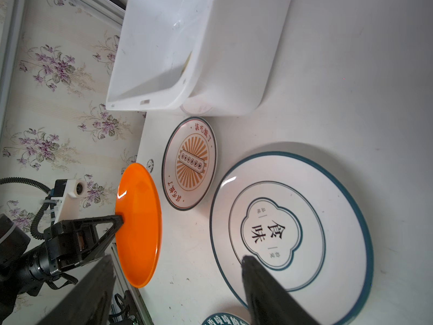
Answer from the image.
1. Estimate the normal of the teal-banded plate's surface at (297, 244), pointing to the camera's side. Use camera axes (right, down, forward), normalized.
(-0.67, -0.16, -0.72)
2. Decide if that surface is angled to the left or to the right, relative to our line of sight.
To the left.
